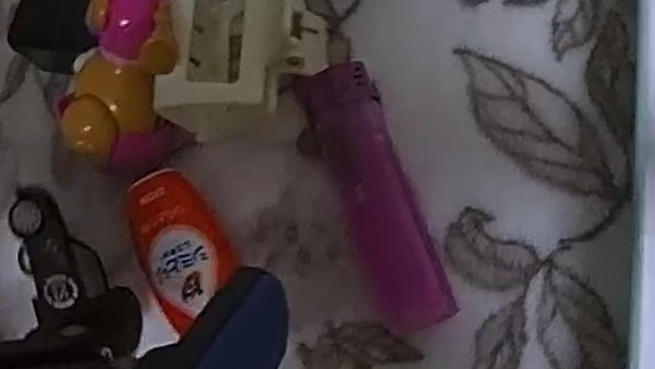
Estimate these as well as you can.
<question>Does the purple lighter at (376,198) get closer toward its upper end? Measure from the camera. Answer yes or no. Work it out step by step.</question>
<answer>Ends: upper (328,67); lower (429,326)
Axis, lower to upper (right, down, forward): x=-0.31, y=-0.88, z=0.35
Result: no</answer>
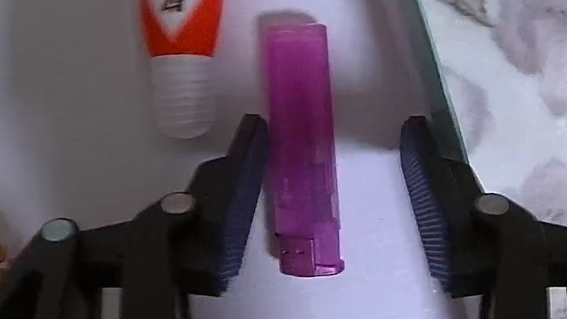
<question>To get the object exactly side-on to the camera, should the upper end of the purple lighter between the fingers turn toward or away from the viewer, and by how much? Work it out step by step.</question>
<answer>Ends: upper (292,20); lower (310,277)
Axis, lower to upper (right, down, forward): x=-0.06, y=-0.99, z=-0.09
Result: turn it away from the viewer by 4°</answer>
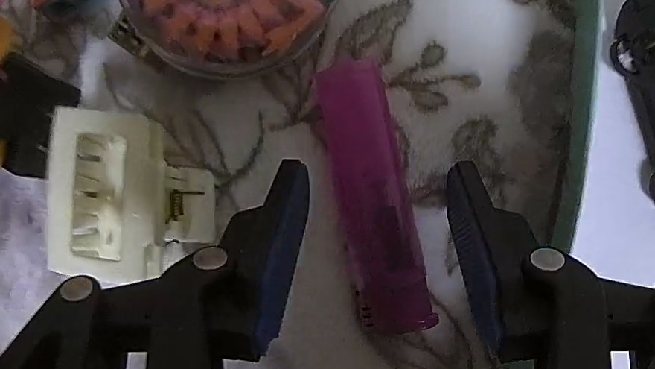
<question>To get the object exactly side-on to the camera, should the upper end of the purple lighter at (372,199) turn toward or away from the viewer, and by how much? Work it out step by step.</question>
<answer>Ends: upper (345,61); lower (401,334)
Axis, lower to upper (right, down, forward): x=-0.18, y=-0.98, z=0.00
Result: turn it away from the viewer by 3°</answer>
